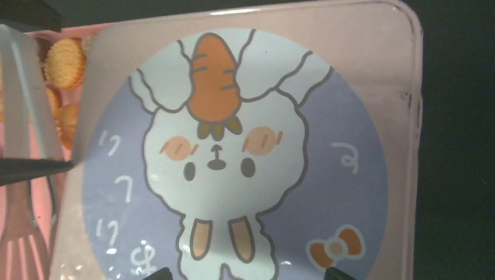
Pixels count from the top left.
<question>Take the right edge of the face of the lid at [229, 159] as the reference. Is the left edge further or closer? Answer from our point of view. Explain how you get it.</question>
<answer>Normal (right, down, forward): [-0.24, -0.09, -0.97]
Result: further</answer>
